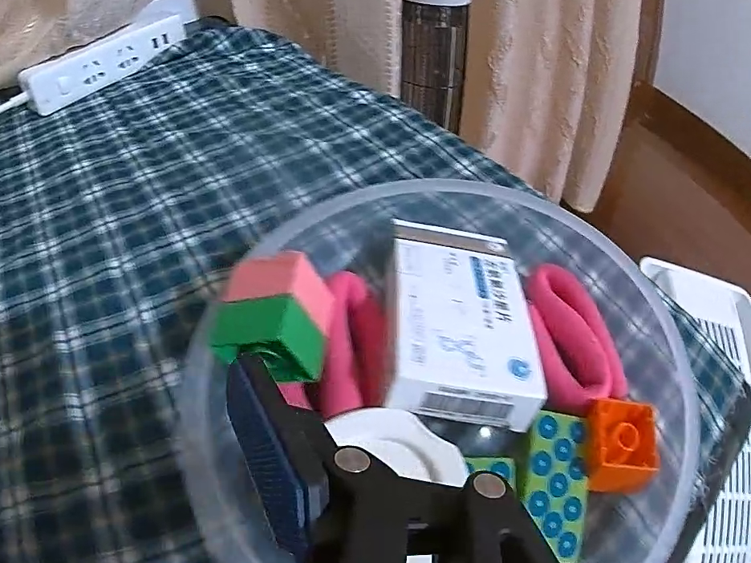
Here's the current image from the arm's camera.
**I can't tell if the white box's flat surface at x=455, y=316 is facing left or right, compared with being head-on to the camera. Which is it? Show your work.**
Normal (right, down, forward): [0.21, -0.76, -0.61]
Result: right

